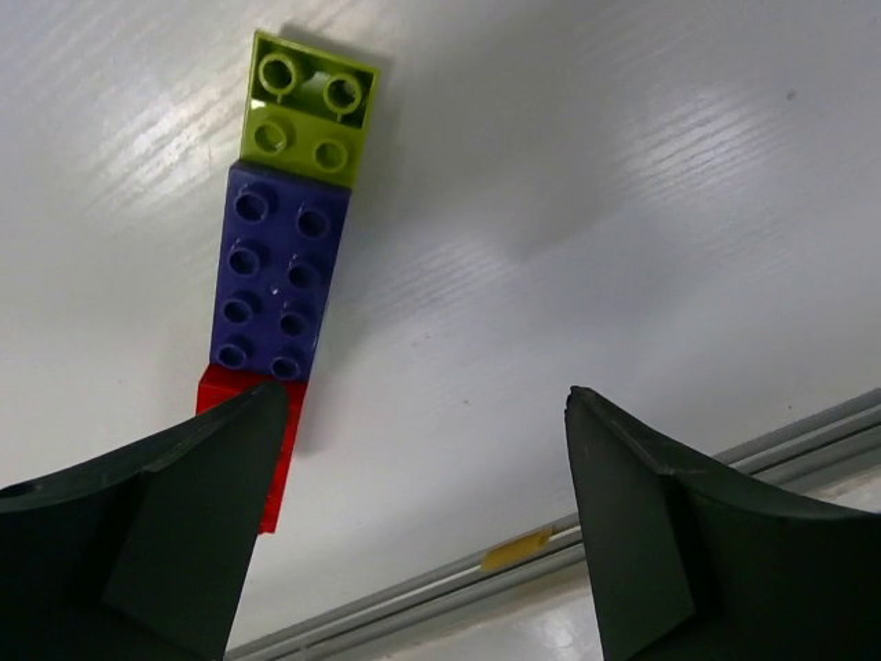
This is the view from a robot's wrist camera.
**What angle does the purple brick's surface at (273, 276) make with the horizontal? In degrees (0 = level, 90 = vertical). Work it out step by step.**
Normal (right, down, forward): x=0.05, y=0.50, z=-0.86
Up: x=0.04, y=0.52, z=-0.85
Result: 1 degree

